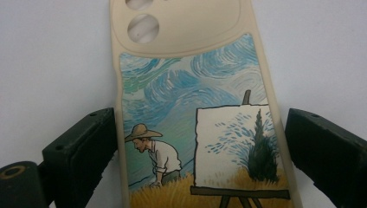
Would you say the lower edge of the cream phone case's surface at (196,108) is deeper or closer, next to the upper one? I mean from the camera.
closer

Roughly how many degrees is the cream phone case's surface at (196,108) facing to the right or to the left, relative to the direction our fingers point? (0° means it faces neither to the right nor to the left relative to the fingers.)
5° to the left

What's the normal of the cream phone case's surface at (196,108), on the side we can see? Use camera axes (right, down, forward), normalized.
x=-0.07, y=-0.24, z=-0.97

